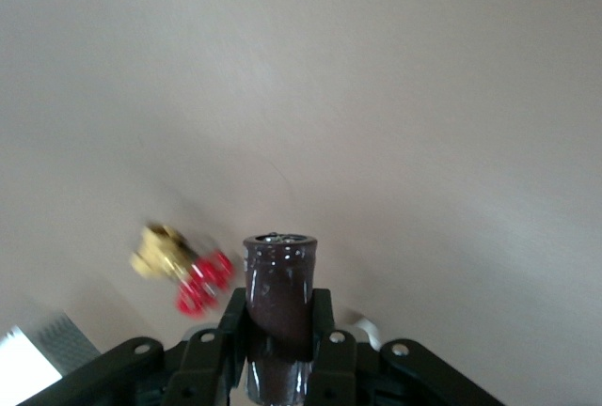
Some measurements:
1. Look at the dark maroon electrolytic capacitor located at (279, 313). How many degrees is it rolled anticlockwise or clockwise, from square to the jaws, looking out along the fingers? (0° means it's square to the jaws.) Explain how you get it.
Ends: upper (278, 233); lower (281, 405)
Axis, lower to upper (right, down, forward): x=-0.01, y=-1.00, z=-0.04
Fingers: x=0.01, y=-0.14, z=0.99
Result: 0°
